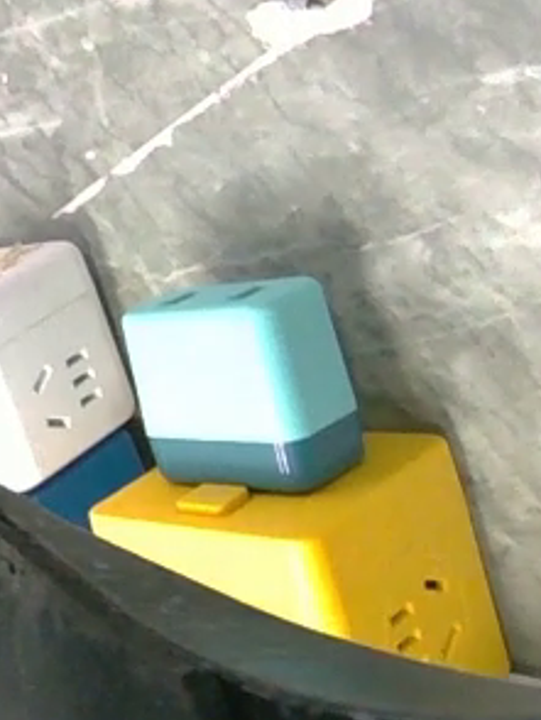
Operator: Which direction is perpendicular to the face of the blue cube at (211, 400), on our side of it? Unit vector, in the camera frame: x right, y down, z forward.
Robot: [-0.54, 0.27, -0.80]
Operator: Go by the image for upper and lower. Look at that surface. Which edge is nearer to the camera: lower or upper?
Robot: the upper edge
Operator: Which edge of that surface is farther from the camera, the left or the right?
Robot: the left edge
